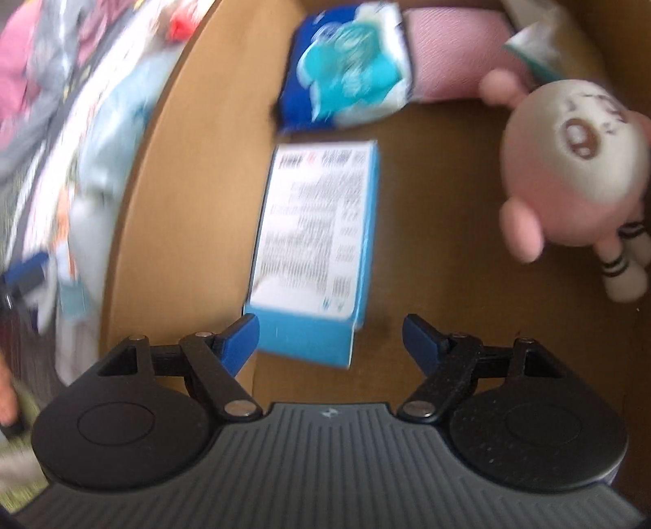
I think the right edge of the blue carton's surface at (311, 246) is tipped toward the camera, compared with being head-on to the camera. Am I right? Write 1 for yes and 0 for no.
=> 1
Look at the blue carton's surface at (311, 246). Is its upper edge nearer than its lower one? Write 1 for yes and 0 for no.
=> 0
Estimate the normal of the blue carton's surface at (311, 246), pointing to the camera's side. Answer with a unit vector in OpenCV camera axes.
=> x=-0.32, y=-0.13, z=-0.94
